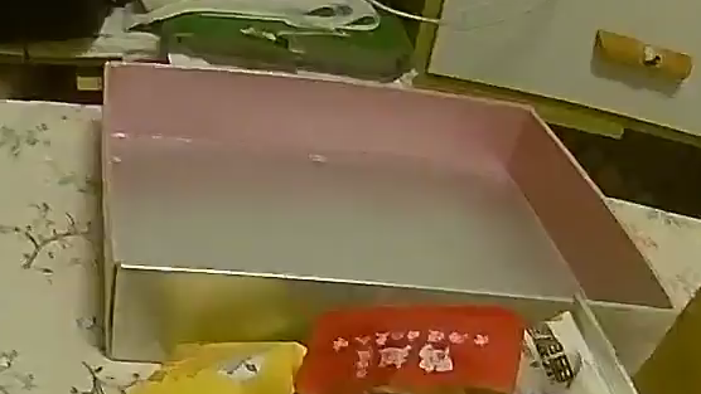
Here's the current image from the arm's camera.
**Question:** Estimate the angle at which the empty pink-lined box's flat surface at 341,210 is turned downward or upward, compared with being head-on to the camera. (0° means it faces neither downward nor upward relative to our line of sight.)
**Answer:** 59° upward

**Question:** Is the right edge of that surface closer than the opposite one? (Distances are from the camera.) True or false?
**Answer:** false

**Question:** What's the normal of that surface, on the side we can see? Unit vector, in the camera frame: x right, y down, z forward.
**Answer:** (0.21, -0.85, -0.48)

